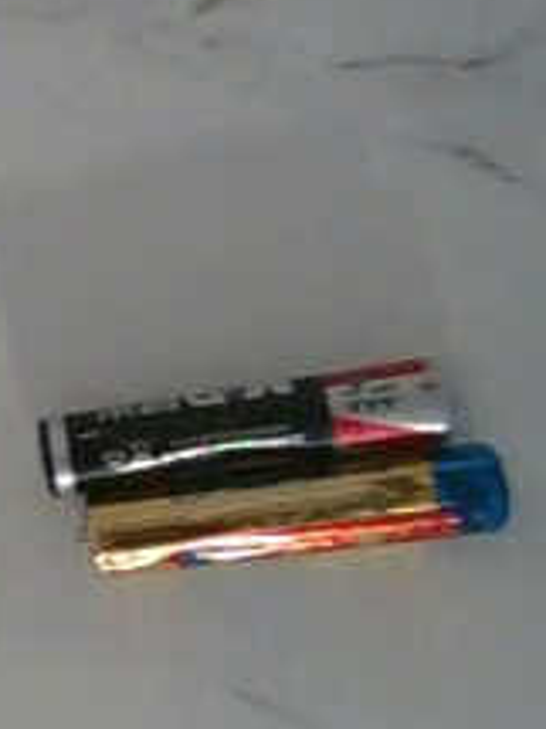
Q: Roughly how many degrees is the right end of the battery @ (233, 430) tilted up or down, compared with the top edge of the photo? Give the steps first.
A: Ends: right (450, 394); left (41, 461)
Result: 9 degrees up
